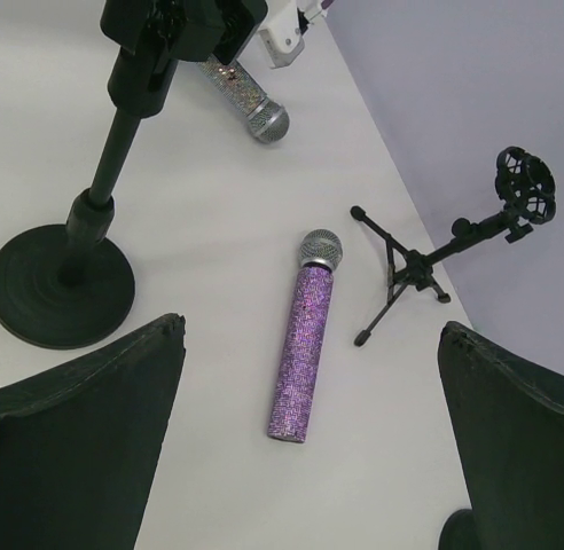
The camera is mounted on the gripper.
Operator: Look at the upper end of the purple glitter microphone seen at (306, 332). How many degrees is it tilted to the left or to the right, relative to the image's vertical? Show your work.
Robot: Ends: upper (324, 229); lower (287, 441)
Result: to the right by 10°
